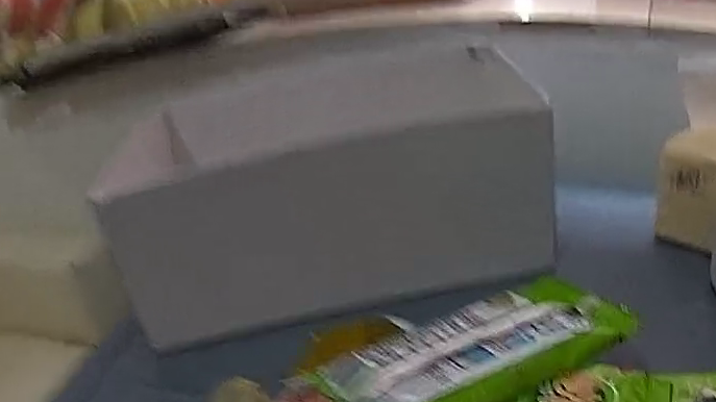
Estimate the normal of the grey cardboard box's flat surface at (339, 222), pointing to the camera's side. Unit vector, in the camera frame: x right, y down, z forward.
(0.08, 0.42, -0.90)

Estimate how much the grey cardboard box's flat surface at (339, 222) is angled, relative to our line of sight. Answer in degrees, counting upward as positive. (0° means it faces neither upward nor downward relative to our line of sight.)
-27

